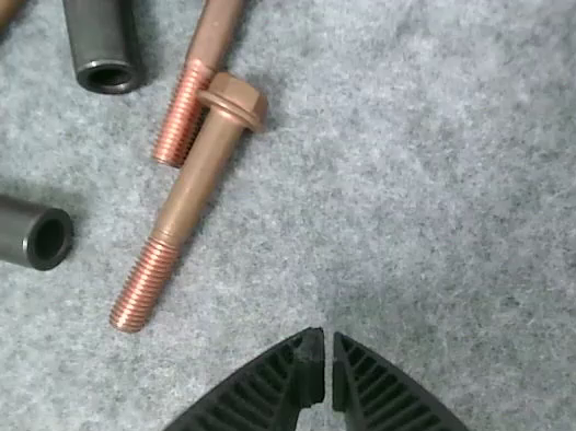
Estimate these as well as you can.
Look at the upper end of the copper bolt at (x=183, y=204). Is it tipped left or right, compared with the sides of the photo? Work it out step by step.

Ends: upper (x=242, y=80); lower (x=123, y=331)
Result: right

